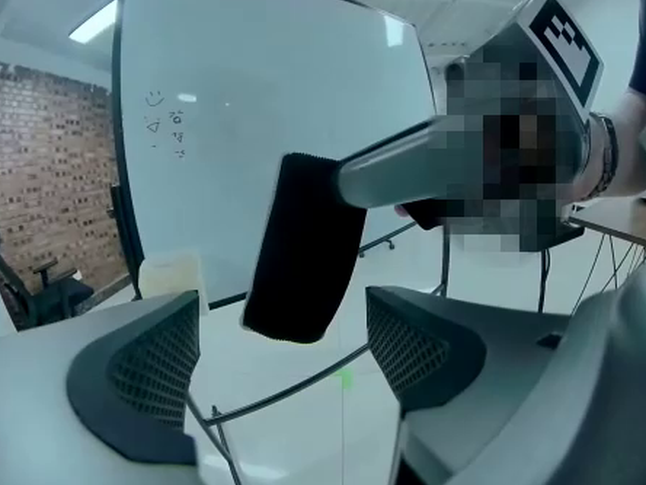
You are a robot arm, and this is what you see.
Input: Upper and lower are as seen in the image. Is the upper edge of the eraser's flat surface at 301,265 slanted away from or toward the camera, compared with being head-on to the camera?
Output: Toward the camera.
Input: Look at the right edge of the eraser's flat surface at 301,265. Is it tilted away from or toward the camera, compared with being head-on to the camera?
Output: Away from the camera.
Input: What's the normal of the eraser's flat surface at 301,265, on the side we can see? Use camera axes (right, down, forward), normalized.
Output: x=0.22, y=0.27, z=-0.94
